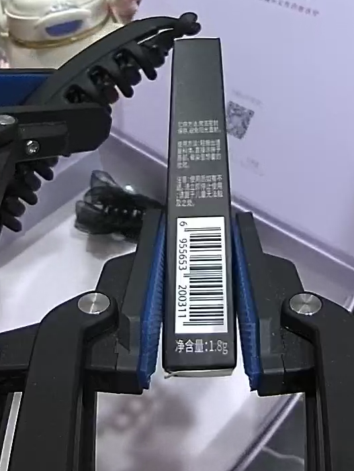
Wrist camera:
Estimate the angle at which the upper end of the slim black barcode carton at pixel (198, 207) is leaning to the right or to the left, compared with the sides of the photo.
0 deg
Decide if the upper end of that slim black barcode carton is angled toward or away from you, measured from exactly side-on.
Away
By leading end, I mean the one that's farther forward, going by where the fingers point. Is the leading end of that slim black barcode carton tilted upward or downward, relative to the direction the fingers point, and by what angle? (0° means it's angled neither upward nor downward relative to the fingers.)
Up by 36 deg
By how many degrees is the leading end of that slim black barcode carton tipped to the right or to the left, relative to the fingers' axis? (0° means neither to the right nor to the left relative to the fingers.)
0 deg
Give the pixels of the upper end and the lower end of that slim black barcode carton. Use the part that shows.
(198, 37) and (198, 375)
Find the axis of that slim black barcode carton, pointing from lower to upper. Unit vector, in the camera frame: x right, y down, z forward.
[0.03, -0.92, 0.39]
